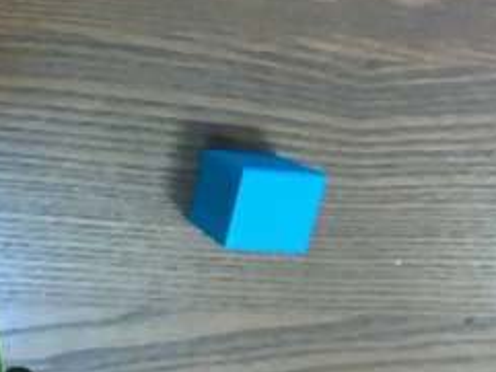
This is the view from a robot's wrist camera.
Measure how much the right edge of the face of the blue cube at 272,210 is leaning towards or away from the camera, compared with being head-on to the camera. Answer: Away by 30°
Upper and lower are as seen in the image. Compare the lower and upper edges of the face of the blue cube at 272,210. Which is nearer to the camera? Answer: Upper
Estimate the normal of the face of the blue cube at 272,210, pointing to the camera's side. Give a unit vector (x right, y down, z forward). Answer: [0.46, 0.28, -0.84]
